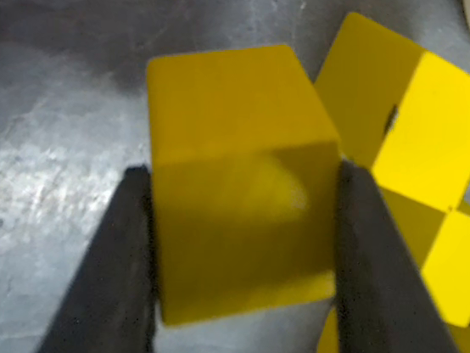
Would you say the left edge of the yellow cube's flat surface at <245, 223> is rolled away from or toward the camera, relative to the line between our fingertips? Toward the camera.
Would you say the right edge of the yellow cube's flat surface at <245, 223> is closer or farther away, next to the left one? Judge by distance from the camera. Farther away.
